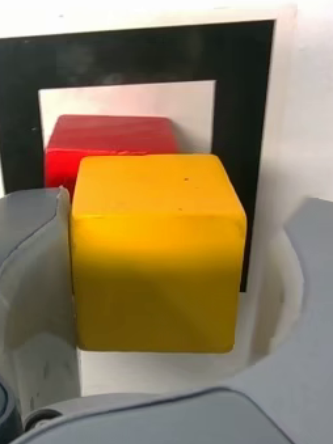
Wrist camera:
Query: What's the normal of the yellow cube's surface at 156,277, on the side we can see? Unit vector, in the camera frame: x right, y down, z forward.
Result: [0.05, 0.36, -0.93]
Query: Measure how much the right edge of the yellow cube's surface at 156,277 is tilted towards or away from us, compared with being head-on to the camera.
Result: away from us by 2°
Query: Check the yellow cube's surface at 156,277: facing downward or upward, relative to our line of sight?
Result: downward
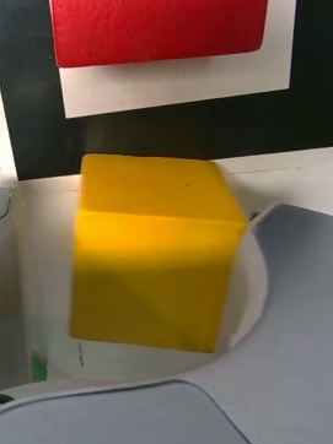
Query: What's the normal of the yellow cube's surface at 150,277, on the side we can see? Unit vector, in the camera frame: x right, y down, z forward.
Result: [0.01, 0.37, -0.93]
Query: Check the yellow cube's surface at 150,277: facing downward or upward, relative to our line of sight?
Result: downward
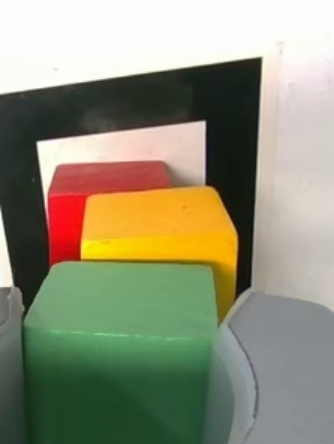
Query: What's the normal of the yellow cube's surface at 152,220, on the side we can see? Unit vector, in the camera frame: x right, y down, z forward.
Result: [0.00, -0.93, -0.36]
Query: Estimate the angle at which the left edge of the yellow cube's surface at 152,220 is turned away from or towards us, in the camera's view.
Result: away from us by 2°
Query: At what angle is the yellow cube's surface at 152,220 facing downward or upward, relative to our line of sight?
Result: upward by 69°
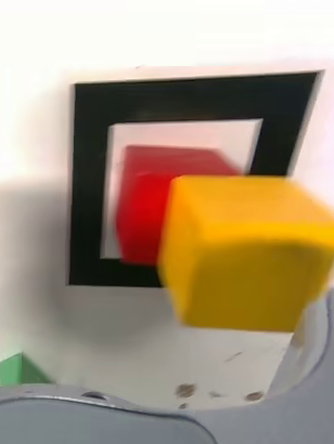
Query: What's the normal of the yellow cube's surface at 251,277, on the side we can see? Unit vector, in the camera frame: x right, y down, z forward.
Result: [0.18, 0.43, -0.89]
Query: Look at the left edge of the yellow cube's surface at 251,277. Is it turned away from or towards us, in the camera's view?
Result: towards us
